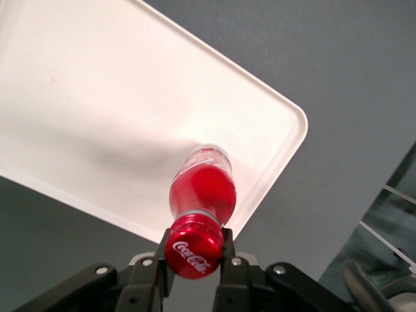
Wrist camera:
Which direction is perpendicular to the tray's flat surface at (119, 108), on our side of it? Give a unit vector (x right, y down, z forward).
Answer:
[0.10, 0.29, -0.95]
